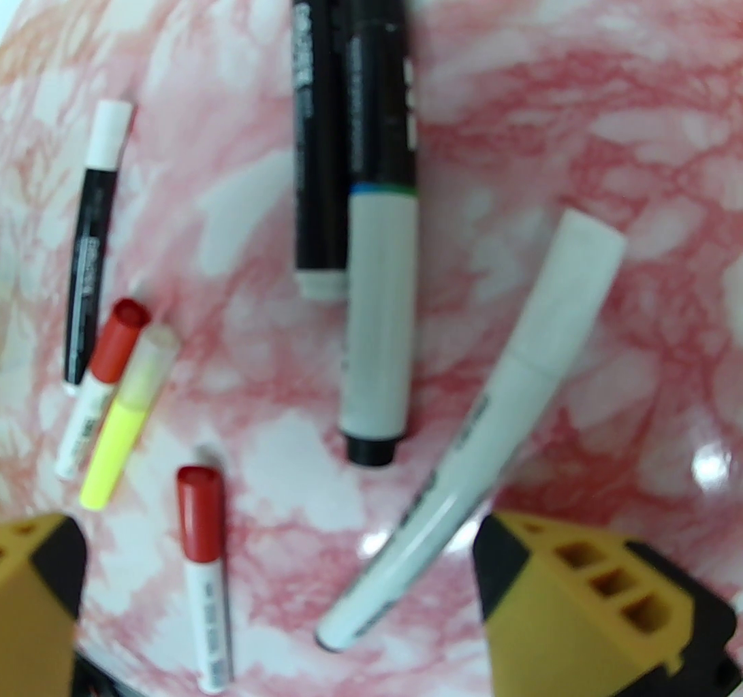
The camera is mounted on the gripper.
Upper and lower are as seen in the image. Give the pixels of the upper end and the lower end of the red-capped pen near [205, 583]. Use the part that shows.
[199, 465] and [216, 694]
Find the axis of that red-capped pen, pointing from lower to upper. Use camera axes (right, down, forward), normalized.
x=0.07, y=-0.98, z=-0.19
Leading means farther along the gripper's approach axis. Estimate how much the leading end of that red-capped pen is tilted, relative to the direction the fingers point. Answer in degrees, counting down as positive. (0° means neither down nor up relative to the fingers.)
-72
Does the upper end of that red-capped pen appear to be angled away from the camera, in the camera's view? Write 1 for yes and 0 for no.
0
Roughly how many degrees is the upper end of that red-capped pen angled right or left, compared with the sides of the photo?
4 degrees left
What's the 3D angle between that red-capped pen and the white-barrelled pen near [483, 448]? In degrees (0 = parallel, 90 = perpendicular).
21 degrees
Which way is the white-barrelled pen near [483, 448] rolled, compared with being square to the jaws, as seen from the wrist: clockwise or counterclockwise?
Clockwise
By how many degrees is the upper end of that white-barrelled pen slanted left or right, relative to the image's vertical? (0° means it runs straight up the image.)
33 degrees right
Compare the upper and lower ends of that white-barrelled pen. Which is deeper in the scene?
Lower
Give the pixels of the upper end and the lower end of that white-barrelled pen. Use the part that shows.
[596, 219] and [323, 647]
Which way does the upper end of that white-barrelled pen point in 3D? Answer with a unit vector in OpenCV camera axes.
x=0.40, y=-0.86, z=-0.31
